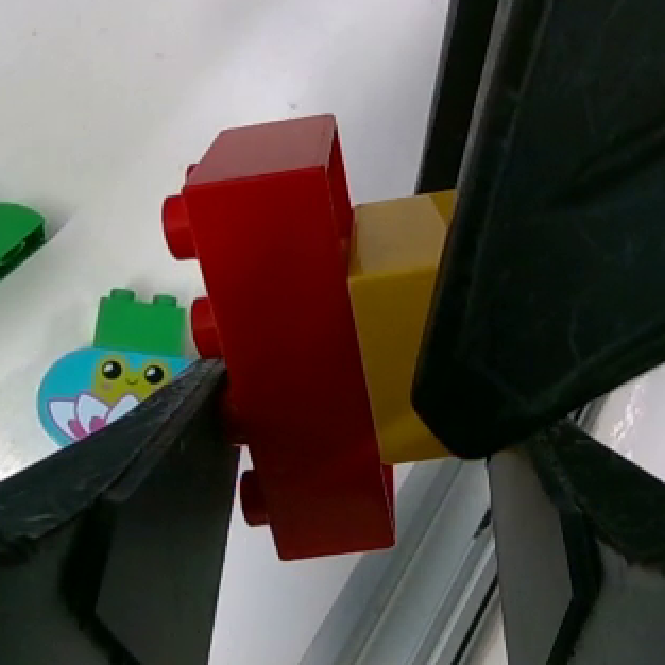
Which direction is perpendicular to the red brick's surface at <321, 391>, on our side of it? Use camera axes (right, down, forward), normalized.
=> x=-0.09, y=0.52, z=-0.85
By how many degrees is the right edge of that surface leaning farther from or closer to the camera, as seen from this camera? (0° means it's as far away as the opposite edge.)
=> Closer by 7°
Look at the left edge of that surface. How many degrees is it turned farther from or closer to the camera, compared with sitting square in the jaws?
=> Farther by 1°
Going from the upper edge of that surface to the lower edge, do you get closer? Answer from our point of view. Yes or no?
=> No
